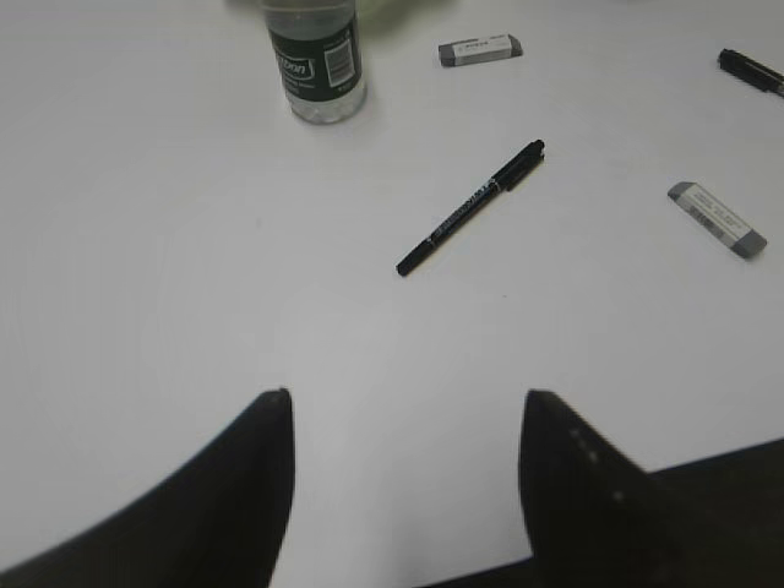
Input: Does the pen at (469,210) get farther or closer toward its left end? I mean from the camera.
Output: closer
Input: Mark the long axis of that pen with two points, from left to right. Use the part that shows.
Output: (397,271) and (545,144)
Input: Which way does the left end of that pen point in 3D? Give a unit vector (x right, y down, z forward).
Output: (-0.72, 0.63, -0.27)
